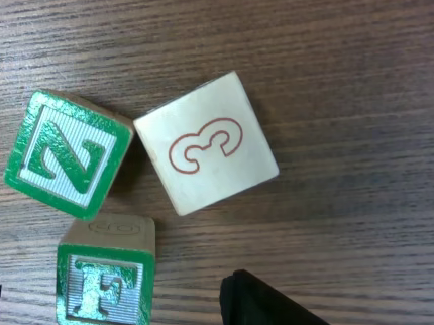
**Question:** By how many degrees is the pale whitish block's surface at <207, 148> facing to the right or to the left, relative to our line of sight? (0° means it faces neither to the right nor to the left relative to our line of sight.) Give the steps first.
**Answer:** Normal (right, down, forward): (0.15, 0.19, -0.97)
Result: 7 deg right

